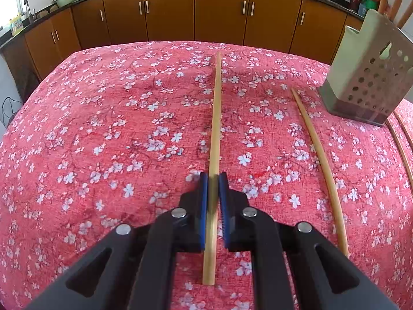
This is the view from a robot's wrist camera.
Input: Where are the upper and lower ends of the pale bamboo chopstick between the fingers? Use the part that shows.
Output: 219,51 and 208,285
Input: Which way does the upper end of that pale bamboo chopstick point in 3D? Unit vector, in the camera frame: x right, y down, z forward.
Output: (0.06, -0.85, 0.52)
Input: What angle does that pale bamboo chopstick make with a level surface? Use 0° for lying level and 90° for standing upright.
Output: 0°
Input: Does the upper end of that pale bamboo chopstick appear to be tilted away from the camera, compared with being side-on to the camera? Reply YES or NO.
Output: YES
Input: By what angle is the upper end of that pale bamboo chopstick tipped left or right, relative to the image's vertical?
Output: right by 3°
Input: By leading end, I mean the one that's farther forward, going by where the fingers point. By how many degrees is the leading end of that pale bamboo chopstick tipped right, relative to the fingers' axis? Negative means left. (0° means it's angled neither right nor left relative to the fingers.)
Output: 4
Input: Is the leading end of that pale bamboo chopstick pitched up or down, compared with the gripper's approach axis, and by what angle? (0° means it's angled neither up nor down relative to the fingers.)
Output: up by 37°
